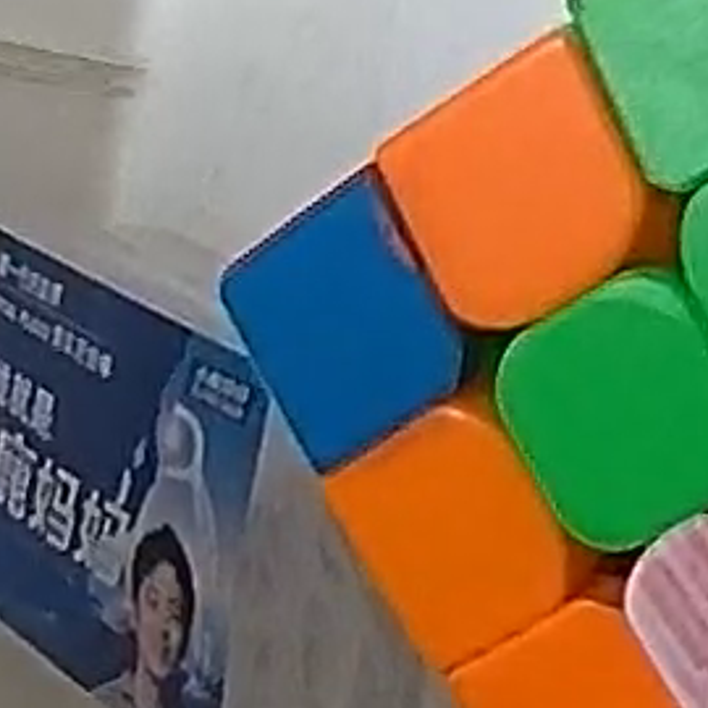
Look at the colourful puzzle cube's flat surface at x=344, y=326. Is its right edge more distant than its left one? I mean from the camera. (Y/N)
N
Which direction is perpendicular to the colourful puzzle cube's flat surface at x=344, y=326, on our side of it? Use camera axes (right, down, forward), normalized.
x=-0.47, y=0.20, z=-0.86
